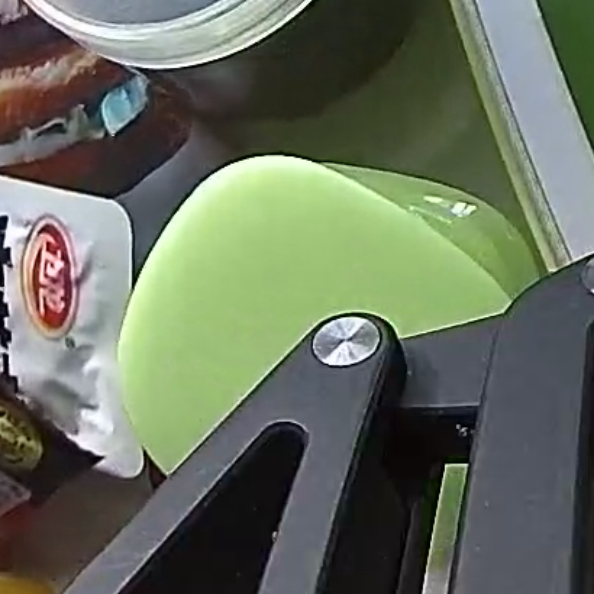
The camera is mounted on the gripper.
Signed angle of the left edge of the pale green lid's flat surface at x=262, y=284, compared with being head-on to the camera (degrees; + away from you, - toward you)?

14

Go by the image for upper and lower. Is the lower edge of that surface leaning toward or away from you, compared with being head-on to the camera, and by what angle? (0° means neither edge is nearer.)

Away by 5°

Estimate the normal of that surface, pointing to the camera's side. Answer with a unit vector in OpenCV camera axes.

(-0.21, 0.10, -0.97)

